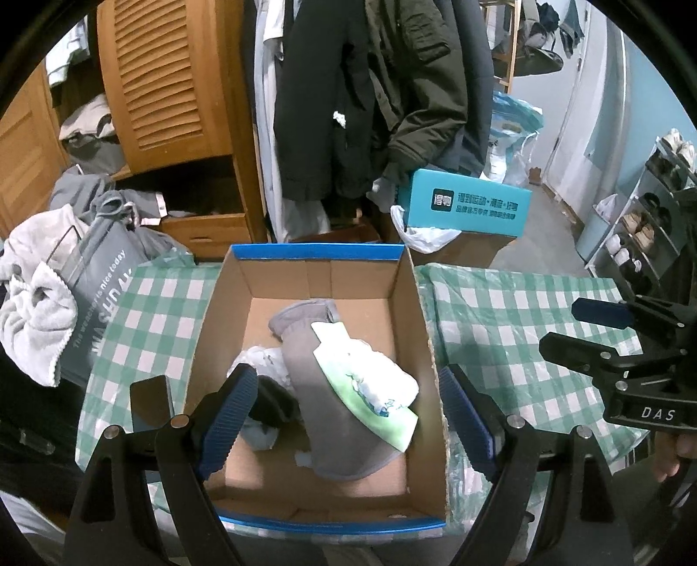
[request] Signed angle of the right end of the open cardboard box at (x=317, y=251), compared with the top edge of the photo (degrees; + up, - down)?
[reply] 0
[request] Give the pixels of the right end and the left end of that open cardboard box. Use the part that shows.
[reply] (x=403, y=254) and (x=231, y=252)
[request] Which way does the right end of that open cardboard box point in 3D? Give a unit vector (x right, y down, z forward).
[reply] [1.00, 0.02, 0.03]
